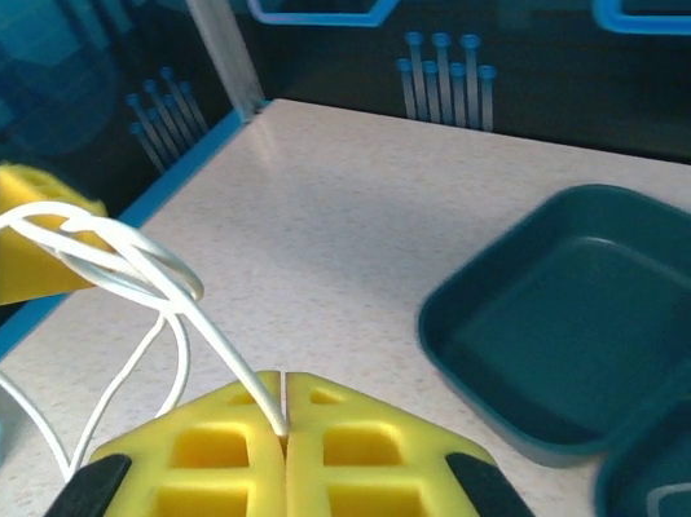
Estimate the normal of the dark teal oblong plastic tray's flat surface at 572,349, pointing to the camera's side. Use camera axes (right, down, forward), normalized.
[-0.21, -0.63, -0.75]

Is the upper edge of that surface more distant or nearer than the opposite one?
more distant

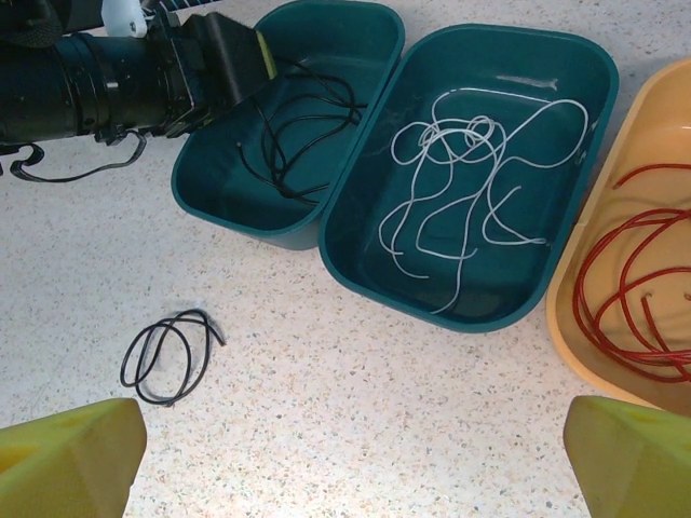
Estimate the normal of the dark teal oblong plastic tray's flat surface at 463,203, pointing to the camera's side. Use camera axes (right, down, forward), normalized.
[-0.28, -0.34, -0.90]

